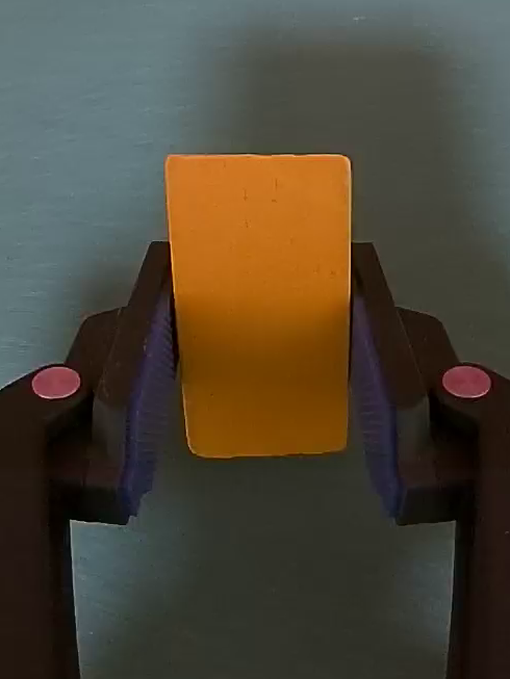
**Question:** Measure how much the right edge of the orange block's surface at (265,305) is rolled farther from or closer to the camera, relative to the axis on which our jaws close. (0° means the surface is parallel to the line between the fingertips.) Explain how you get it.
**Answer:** Normal (right, down, forward): x=-0.01, y=0.48, z=-0.88
Line between the fingertips: x=1.00, y=0.00, z=-0.01
Result: 0 deg

